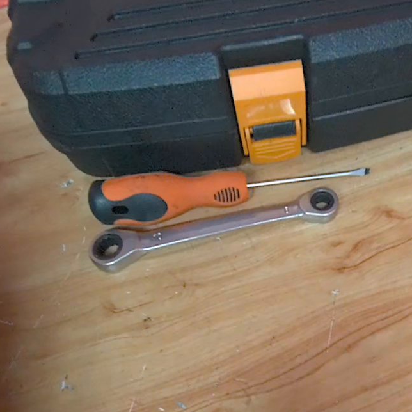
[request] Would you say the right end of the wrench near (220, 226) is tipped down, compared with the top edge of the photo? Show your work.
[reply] Ends: right (338, 200); left (90, 254)
Result: No.
